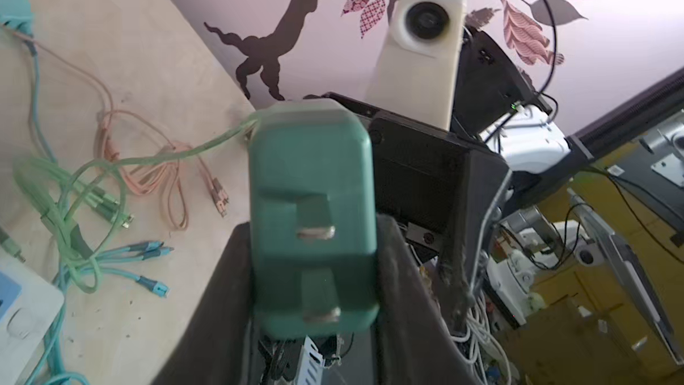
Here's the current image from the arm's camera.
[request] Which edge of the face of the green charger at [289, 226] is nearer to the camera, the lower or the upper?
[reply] upper
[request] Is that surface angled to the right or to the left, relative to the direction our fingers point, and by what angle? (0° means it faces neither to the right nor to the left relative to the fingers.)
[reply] right by 3 degrees
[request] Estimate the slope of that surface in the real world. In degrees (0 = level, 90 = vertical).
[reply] 70 degrees
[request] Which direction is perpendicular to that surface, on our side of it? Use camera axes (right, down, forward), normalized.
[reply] [0.13, 0.30, -0.94]
